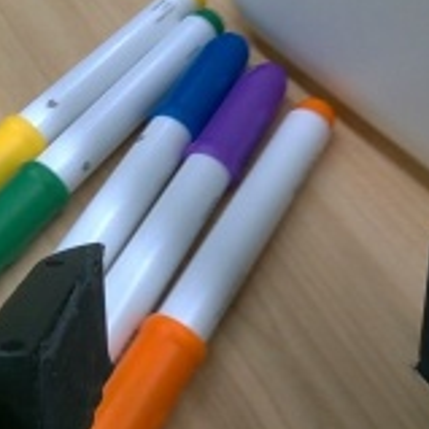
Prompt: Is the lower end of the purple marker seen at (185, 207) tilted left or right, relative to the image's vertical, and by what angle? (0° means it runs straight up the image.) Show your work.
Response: Ends: lower (94, 348); upper (276, 64)
Result: Left by 33°

